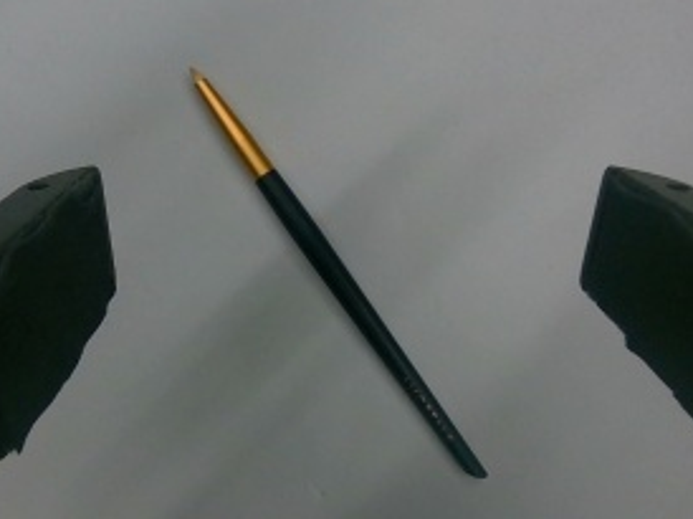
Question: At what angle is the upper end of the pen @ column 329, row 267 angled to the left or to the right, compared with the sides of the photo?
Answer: 35 degrees left.

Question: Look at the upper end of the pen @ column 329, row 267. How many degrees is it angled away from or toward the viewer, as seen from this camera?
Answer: 4 degrees toward.

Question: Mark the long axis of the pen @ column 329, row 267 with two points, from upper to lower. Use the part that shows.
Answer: column 191, row 71 and column 479, row 480

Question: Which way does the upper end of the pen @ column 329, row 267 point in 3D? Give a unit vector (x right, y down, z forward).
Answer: [-0.58, -0.82, -0.06]

